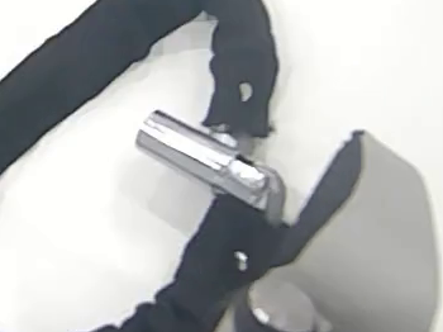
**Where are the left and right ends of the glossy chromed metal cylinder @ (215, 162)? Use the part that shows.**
(143, 121) and (294, 207)

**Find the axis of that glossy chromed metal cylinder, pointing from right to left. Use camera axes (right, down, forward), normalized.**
x=-0.83, y=-0.50, z=0.25

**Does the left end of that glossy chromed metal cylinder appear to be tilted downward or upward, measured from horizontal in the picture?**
Upward

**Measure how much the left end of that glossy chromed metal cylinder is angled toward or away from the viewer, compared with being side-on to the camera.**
Away from the viewer by 15 degrees

